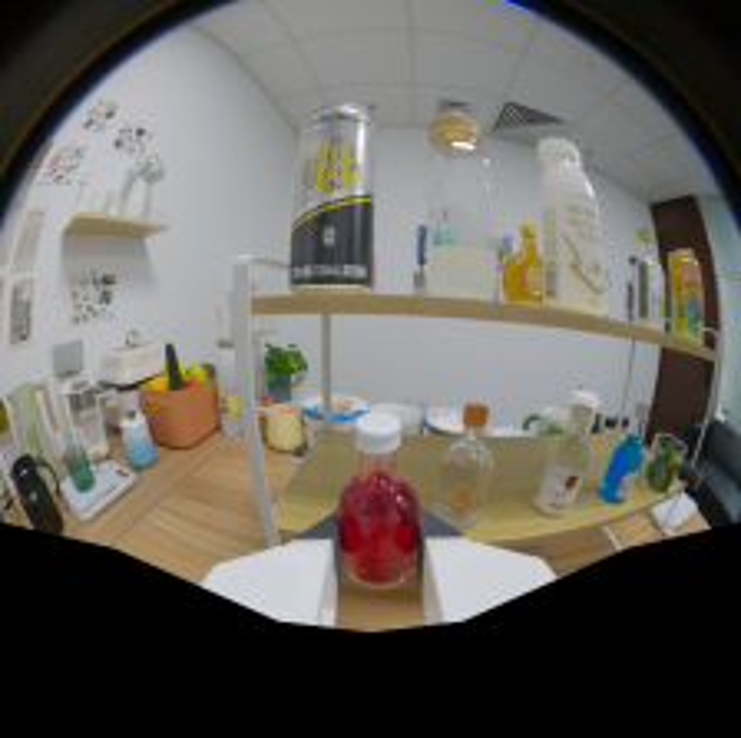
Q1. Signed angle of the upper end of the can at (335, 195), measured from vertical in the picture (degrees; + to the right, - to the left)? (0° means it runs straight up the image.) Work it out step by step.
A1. Ends: upper (342, 103); lower (332, 293)
Result: 3

